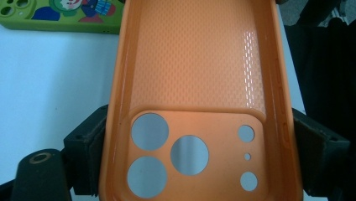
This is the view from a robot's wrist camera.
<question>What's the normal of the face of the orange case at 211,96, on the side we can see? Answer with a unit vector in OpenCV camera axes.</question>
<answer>[0.04, -0.30, -0.95]</answer>
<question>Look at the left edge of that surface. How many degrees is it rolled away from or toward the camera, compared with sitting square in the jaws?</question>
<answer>Toward by 2°.</answer>
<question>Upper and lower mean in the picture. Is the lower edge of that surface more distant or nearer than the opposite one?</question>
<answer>Nearer.</answer>
